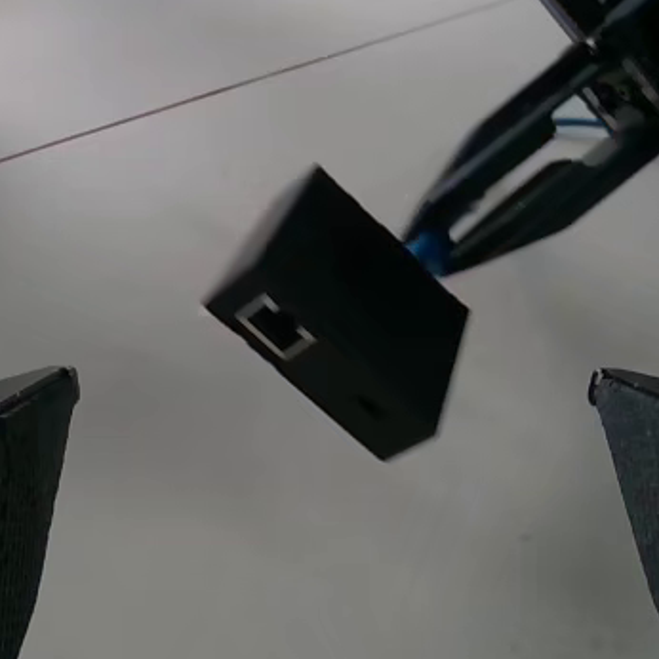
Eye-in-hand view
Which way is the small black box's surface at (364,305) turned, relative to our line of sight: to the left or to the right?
To the right

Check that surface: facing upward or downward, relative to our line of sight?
Upward

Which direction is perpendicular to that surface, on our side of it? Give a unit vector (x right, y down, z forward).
(0.66, -0.35, -0.67)

